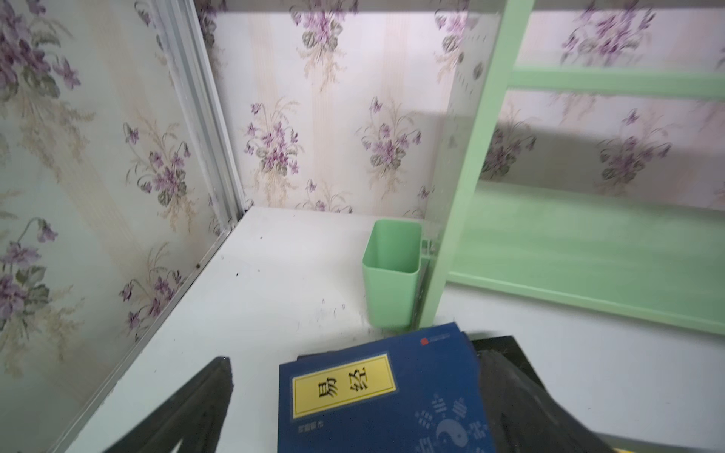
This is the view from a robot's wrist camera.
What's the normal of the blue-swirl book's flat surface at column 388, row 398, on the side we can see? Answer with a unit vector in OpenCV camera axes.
x=-0.07, y=-0.77, z=-0.64

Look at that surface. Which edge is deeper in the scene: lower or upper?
Upper

